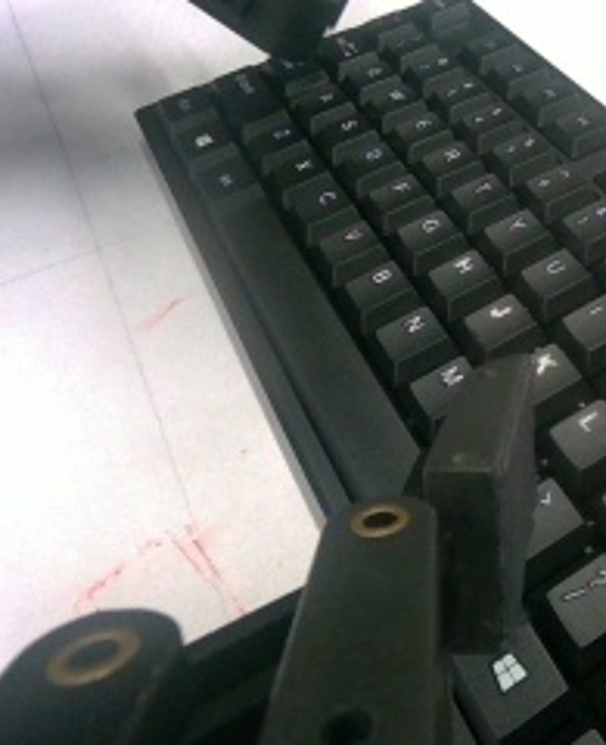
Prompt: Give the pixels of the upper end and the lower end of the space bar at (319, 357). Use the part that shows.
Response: (235, 207) and (397, 494)

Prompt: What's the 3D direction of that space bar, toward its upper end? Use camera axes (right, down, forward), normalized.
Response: [-0.33, -0.66, 0.67]

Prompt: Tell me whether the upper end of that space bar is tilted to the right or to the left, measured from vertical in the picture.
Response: Left

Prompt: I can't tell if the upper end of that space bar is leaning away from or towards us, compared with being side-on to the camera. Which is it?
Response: Away

